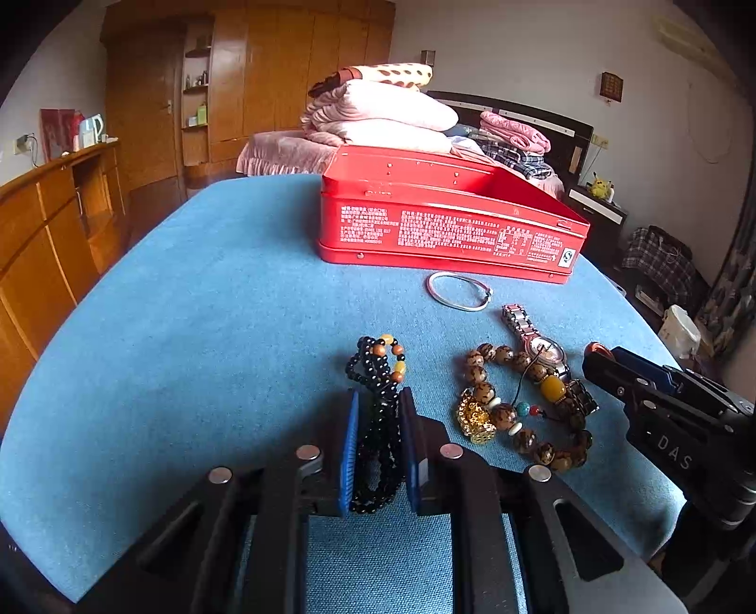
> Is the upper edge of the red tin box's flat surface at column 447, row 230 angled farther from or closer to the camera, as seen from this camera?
closer to the camera
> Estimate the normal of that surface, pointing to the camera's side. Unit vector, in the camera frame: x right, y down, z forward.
[0.06, 0.61, -0.79]
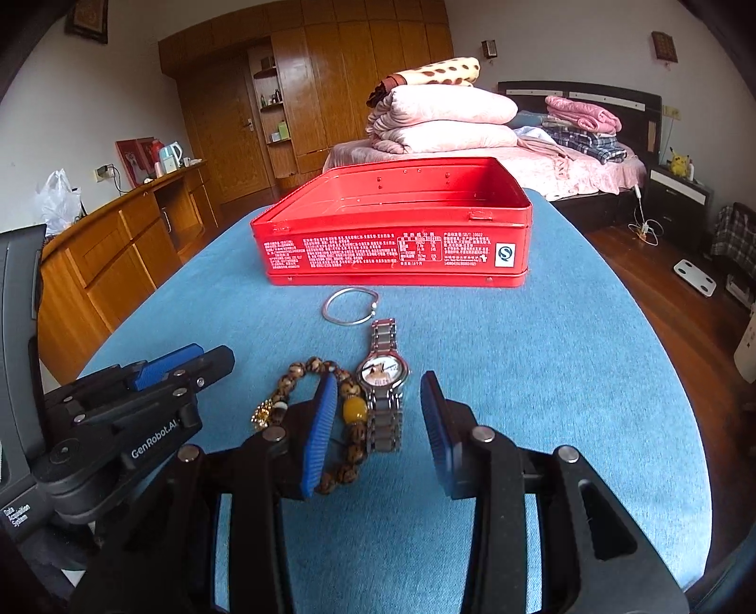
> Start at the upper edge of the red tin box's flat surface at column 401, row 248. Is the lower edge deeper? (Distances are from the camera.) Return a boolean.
true
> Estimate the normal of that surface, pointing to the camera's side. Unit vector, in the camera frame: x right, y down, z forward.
[-0.23, 0.61, -0.76]
